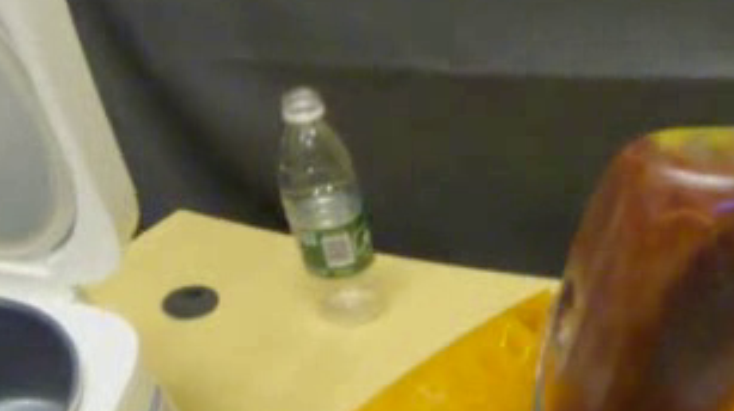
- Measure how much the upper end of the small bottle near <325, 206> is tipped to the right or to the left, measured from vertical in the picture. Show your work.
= Ends: upper <297, 88>; lower <359, 322>
Result: left by 15°
